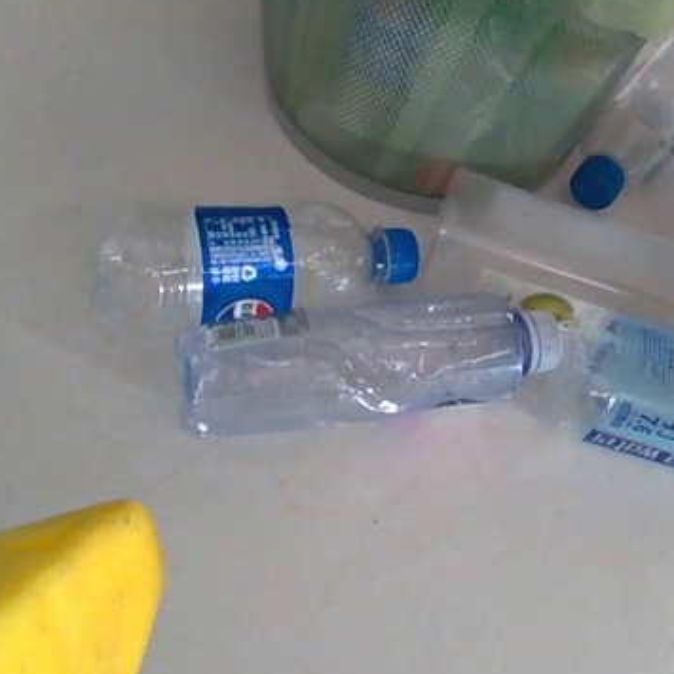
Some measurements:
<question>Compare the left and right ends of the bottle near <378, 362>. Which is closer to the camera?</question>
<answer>the left end</answer>
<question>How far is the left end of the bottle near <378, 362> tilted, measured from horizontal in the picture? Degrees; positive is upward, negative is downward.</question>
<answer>-6</answer>
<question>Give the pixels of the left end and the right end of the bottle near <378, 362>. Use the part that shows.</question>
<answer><180, 384> and <563, 340></answer>
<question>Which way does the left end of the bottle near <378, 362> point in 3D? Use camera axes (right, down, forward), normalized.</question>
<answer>x=-0.97, y=0.09, z=-0.23</answer>
